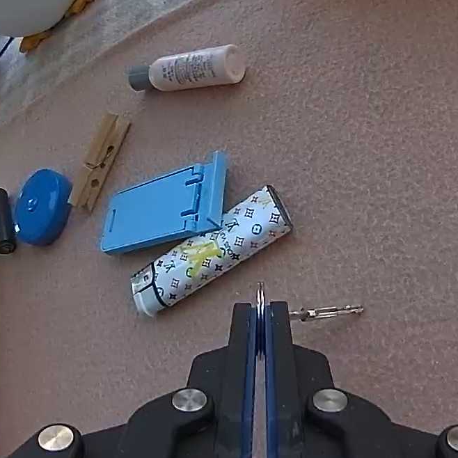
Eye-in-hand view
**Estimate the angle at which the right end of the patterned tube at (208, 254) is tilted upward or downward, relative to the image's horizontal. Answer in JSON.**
{"direction": "up", "degrees": 34}

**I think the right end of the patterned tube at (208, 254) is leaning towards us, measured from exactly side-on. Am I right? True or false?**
True

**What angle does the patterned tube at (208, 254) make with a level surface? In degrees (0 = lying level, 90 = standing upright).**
0°

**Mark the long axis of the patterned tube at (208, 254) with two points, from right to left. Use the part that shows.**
(284, 203) and (133, 305)

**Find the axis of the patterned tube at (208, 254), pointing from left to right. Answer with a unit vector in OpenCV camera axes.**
[0.79, -0.54, -0.31]

